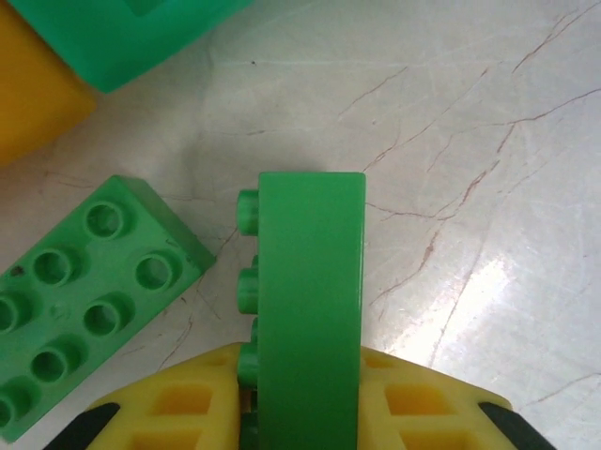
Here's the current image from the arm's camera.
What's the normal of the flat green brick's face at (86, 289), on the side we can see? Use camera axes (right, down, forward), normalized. x=0.07, y=0.04, z=-1.00
